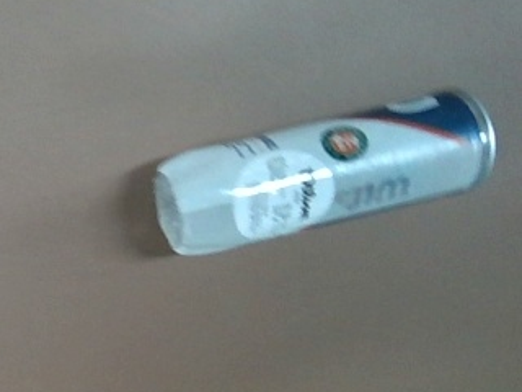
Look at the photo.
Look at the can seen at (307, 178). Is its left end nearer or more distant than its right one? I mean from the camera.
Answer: nearer
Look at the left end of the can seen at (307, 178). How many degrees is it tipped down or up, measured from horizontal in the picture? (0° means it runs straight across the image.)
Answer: down by 14 deg
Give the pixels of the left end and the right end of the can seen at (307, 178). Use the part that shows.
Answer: (158, 216) and (493, 130)
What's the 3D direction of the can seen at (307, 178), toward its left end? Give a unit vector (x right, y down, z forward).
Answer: [-0.90, 0.22, -0.37]
